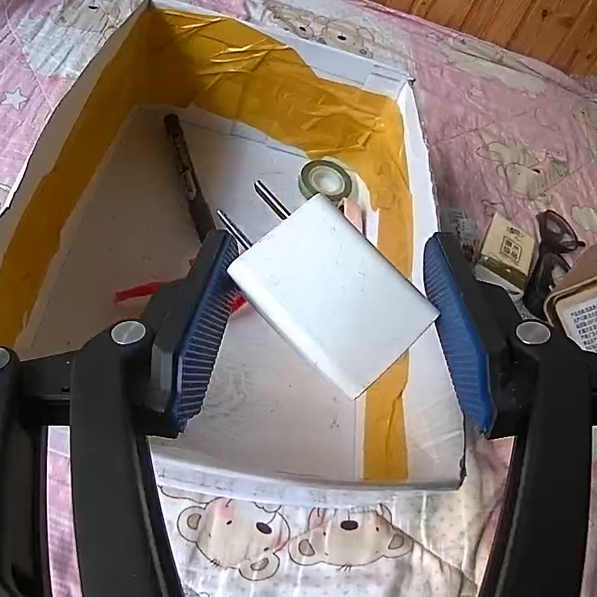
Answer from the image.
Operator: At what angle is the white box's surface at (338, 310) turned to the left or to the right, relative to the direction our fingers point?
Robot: Right by 2°
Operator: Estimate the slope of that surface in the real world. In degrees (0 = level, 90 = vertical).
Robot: 26°
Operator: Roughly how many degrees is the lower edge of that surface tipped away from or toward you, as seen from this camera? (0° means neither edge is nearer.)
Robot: Toward by 6°
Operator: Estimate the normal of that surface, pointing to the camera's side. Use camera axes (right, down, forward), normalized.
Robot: (-0.02, -0.13, -0.99)
